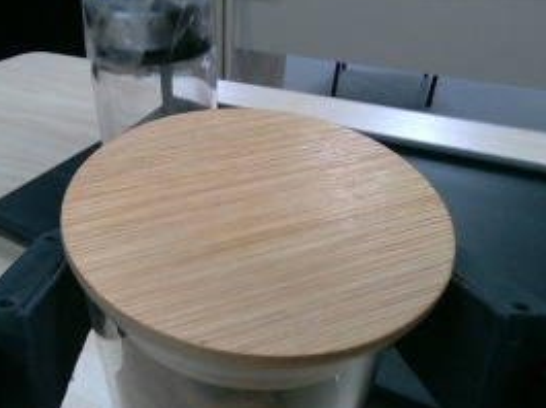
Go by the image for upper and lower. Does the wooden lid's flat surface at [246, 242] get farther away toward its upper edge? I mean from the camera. Yep.
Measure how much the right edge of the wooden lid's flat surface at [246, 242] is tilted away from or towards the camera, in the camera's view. 7 deg away.
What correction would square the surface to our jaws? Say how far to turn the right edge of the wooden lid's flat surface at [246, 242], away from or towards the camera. 0 deg.
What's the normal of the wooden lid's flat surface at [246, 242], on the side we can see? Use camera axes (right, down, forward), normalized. x=0.12, y=-0.77, z=-0.63
